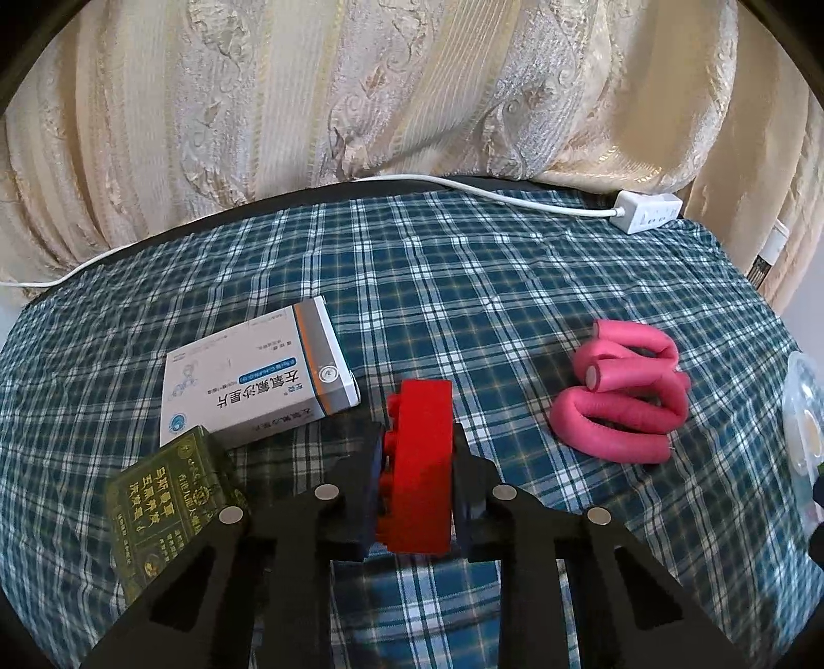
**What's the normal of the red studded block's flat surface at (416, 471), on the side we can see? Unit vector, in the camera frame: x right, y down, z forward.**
x=-0.02, y=-0.63, z=-0.78

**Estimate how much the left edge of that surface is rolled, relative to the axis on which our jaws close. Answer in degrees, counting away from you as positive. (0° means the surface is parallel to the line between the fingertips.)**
2

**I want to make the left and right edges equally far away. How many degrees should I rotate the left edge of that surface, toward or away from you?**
0°.

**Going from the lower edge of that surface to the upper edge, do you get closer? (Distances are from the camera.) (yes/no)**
No.

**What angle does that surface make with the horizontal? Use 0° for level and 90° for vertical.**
4°.

